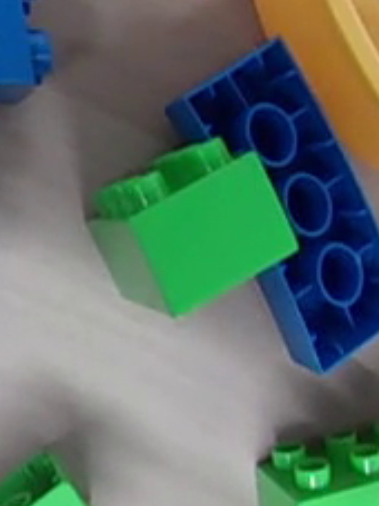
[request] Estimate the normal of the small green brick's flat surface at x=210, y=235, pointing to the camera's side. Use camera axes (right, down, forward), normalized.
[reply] (0.28, 0.03, -0.96)
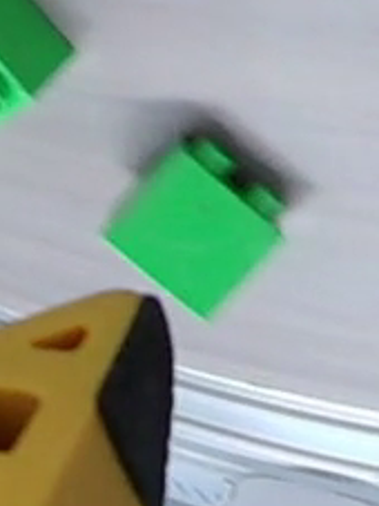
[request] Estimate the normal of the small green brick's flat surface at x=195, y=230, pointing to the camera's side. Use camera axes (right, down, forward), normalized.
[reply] (-0.02, 0.29, -0.96)
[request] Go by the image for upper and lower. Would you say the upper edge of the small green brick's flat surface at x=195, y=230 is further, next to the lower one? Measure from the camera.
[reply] Nope.
